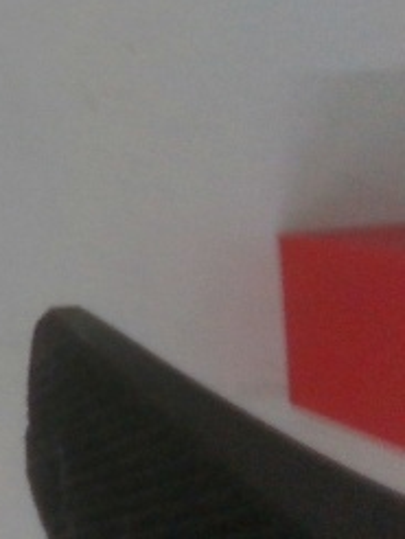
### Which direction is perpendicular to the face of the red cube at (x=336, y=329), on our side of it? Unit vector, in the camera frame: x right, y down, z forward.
[-0.86, 0.14, -0.49]

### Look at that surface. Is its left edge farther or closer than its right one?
Farther.

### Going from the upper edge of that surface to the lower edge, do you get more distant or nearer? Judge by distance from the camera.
More distant.

